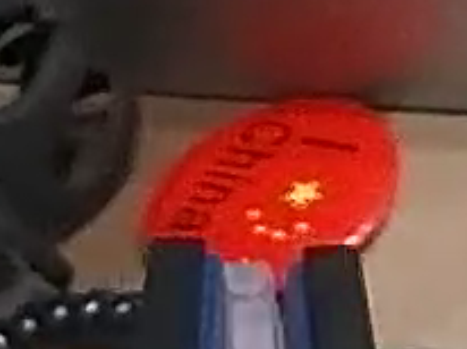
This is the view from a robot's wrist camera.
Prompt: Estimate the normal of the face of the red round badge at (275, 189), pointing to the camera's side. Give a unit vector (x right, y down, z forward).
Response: (-0.34, -0.70, -0.63)

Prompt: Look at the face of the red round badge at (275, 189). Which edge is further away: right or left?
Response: Left

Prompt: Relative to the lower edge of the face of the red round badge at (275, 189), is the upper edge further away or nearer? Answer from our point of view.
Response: Further away

